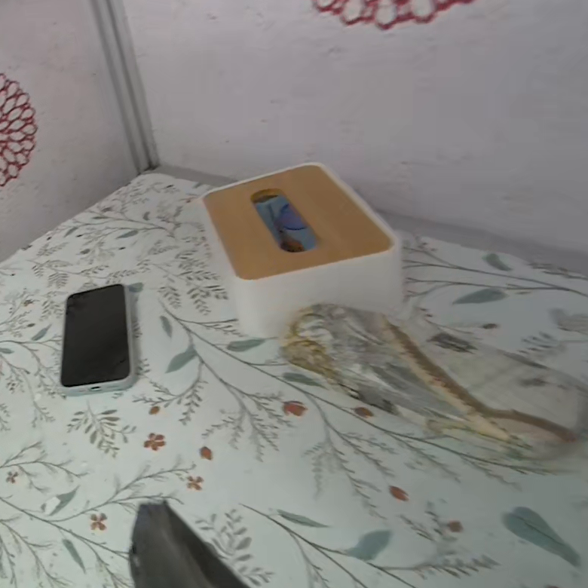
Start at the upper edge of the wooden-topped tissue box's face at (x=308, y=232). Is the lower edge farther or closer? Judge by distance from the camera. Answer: closer
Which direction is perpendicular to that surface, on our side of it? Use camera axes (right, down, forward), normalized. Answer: x=-0.11, y=-0.79, z=-0.60
